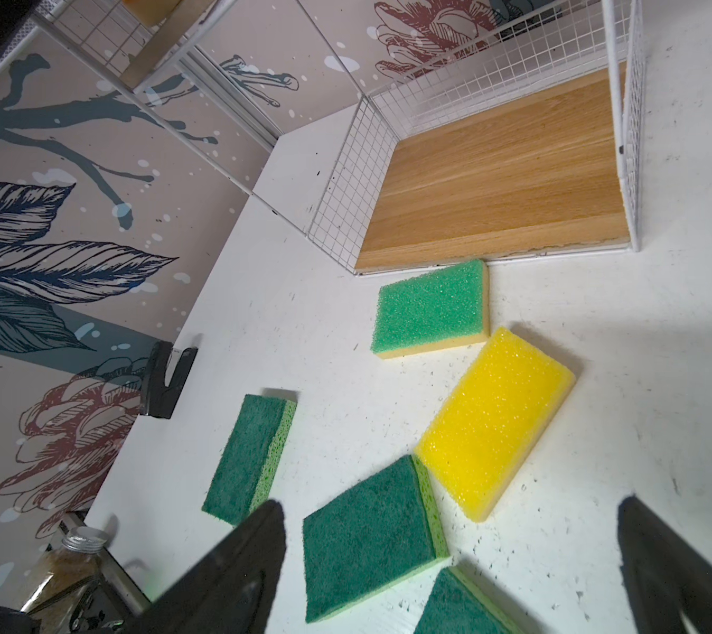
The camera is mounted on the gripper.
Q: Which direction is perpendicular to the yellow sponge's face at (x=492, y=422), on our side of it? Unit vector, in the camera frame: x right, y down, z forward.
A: (-0.65, -0.41, -0.64)
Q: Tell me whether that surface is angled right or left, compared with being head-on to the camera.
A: left
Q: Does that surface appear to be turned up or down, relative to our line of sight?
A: up
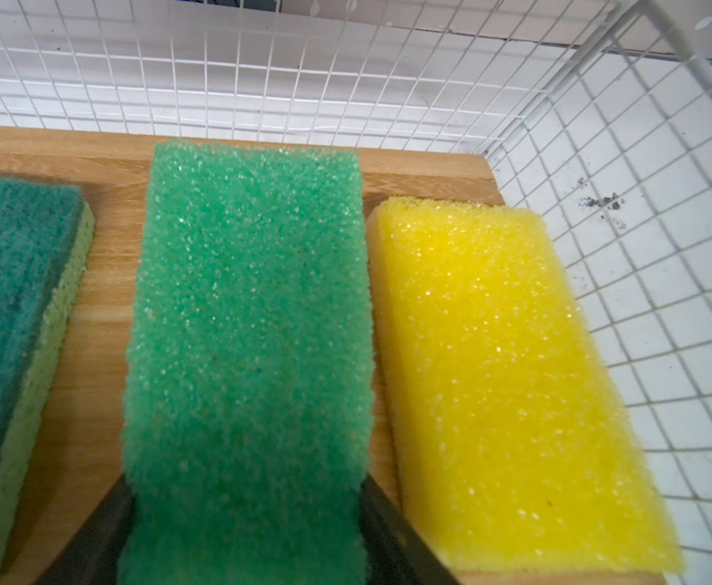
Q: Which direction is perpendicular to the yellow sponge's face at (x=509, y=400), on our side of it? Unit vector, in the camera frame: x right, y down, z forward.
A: (0.35, -0.41, -0.85)
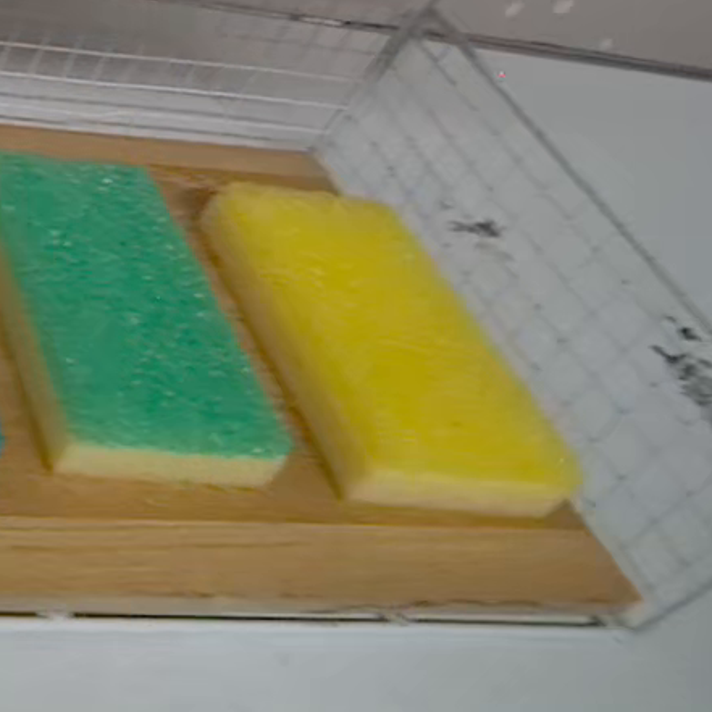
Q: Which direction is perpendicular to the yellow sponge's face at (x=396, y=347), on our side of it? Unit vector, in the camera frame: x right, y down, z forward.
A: (0.49, -0.68, -0.55)
